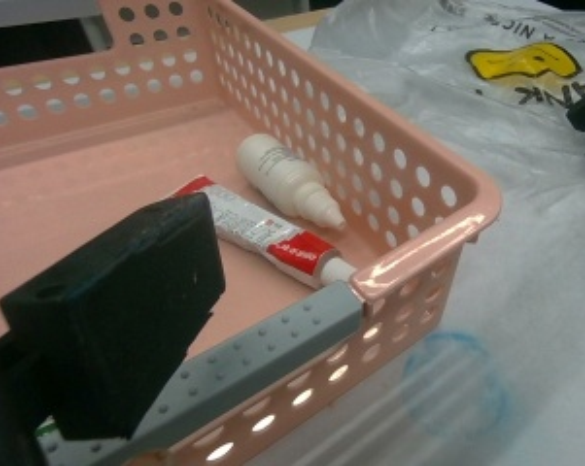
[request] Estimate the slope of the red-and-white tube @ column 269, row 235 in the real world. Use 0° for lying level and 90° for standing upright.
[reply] 4°
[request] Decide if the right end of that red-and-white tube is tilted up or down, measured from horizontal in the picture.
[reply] down
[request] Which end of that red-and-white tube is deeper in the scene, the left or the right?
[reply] left
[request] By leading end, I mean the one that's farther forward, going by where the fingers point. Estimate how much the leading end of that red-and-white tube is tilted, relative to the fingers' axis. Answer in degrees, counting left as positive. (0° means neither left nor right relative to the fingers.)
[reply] 56
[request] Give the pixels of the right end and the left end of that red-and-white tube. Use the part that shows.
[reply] column 346, row 284 and column 183, row 180
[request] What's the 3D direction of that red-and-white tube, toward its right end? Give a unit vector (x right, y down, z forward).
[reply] (0.66, 0.42, -0.63)
